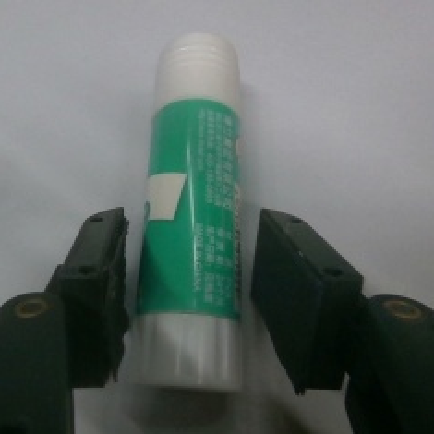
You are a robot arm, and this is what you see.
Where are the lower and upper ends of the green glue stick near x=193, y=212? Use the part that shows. x=184, y=387 and x=201, y=34
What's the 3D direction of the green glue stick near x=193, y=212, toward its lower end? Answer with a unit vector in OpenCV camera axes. x=-0.02, y=0.91, z=-0.41
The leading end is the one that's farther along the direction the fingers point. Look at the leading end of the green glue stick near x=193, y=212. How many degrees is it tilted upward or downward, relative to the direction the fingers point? 49° up
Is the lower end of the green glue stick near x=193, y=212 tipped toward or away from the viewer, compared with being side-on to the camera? Toward
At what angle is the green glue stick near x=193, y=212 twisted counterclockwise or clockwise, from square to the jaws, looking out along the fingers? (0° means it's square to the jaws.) 6° CW
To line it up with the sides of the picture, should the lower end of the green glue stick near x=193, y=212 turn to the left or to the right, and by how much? Turn it 3° right
